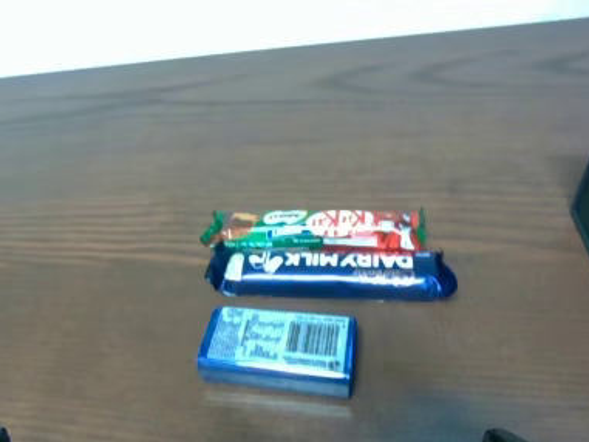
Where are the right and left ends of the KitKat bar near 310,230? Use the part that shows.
425,233 and 201,228
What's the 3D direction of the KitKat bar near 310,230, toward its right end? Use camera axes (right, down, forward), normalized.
(0.99, 0.02, -0.15)
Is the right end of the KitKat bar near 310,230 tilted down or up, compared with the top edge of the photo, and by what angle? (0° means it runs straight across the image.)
down by 1°
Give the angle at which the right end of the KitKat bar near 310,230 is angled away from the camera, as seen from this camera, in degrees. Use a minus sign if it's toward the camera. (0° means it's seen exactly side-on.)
-7
